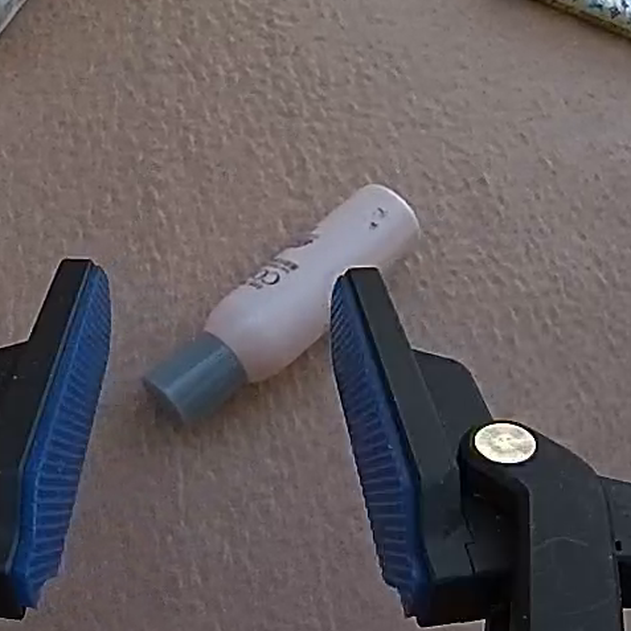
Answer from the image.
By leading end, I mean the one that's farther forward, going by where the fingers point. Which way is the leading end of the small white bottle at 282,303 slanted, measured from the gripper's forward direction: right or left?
right
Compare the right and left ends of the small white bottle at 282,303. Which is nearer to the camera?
left
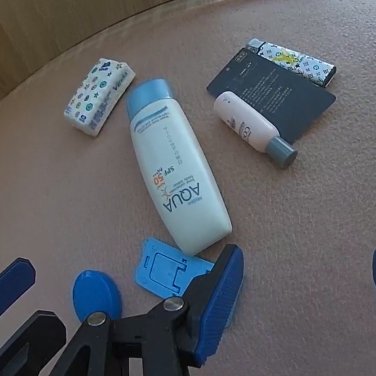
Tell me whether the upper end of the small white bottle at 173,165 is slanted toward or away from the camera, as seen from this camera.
away
